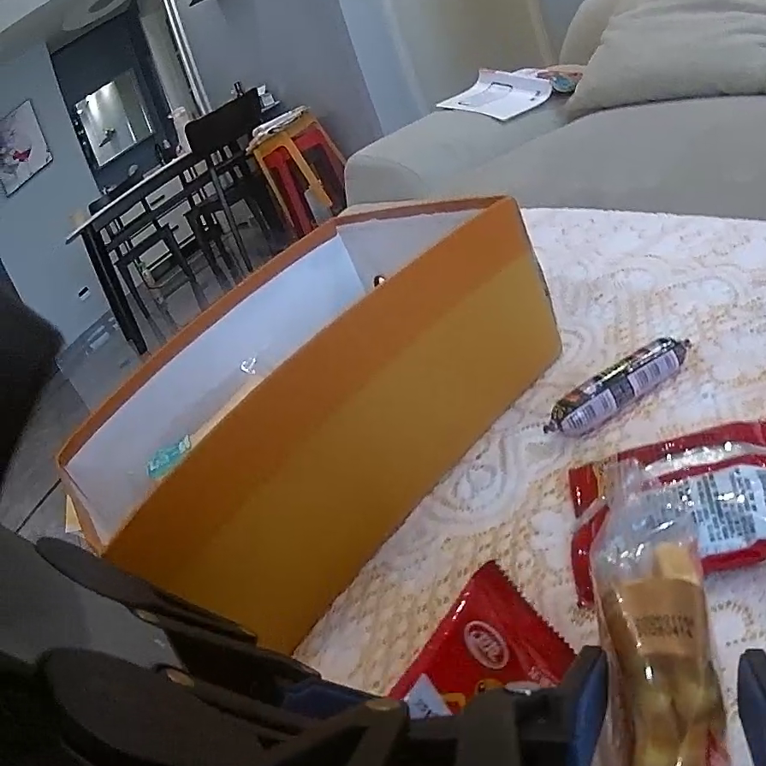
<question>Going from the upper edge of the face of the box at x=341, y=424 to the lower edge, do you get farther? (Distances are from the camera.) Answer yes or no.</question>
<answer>Yes.</answer>
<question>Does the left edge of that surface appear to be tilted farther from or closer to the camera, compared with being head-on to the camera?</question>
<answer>Closer.</answer>
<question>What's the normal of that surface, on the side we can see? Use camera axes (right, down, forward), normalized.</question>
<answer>(0.56, 0.11, -0.82)</answer>
